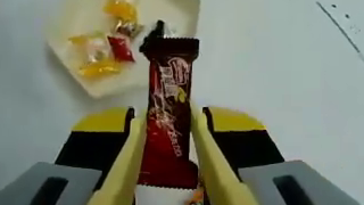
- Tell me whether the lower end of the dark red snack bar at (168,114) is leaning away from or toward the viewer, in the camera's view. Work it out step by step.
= Ends: lower (167,189); upper (170,38)
Axis, upper to lower (right, down, forward): x=0.01, y=0.97, z=-0.23
Result: toward the viewer
